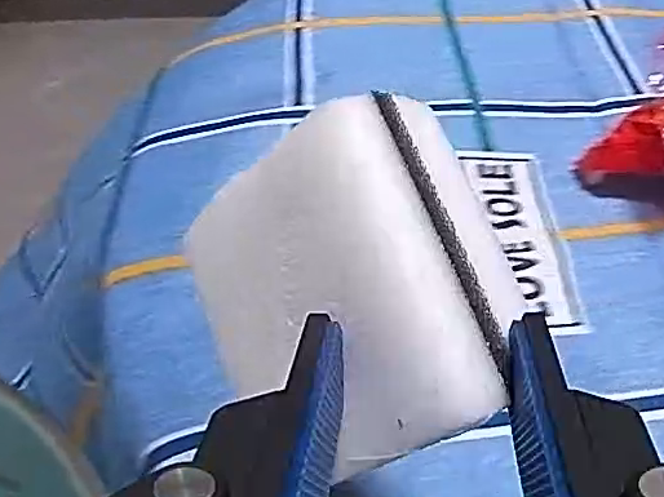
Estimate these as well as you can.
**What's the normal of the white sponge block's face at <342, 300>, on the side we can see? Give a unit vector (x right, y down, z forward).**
(-0.68, 0.02, -0.73)

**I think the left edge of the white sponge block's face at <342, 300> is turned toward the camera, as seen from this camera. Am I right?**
No

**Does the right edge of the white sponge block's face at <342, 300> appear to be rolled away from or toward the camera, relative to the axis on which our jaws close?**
Toward the camera

